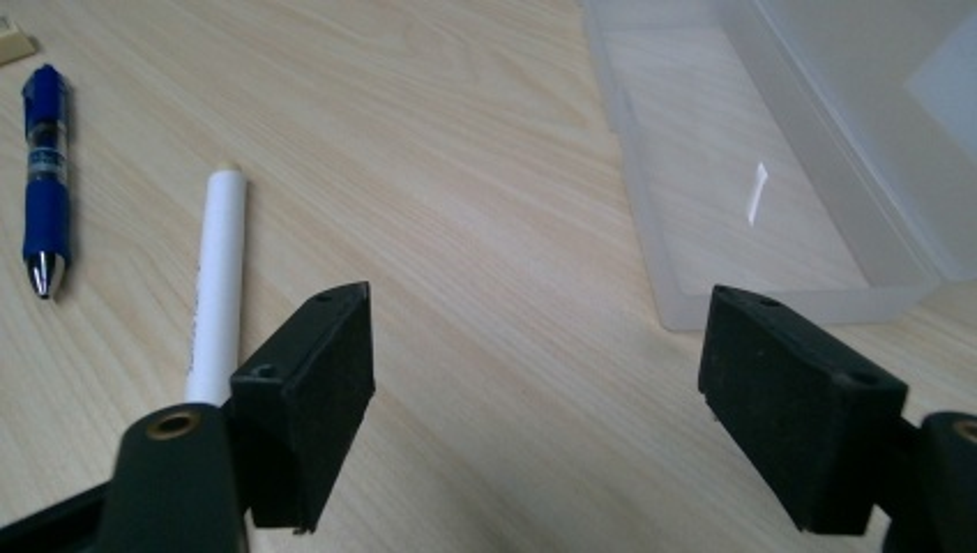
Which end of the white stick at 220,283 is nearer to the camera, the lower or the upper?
Lower

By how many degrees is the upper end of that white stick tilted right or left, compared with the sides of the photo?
5° right

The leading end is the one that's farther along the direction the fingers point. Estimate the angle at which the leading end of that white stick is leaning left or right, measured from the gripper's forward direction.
17° left

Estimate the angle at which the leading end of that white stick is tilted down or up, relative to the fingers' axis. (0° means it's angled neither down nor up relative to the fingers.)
36° up

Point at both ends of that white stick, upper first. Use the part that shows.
230,164 and 210,404

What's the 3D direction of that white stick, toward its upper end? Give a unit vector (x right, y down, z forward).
(-0.24, -0.78, 0.58)

